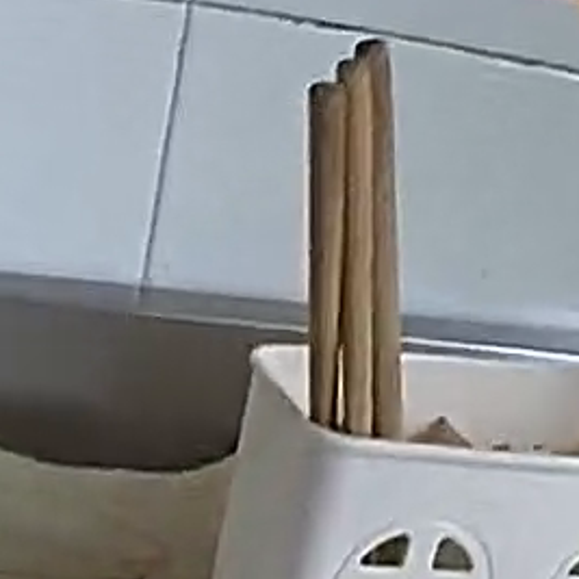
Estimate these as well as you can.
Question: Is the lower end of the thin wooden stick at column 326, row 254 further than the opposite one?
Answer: yes

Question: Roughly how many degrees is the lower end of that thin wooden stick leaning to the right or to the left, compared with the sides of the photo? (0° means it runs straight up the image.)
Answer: 0°

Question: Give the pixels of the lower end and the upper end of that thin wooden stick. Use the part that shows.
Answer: column 324, row 428 and column 325, row 81

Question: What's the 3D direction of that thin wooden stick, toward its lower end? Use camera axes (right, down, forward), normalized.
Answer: x=0.01, y=0.77, z=0.64

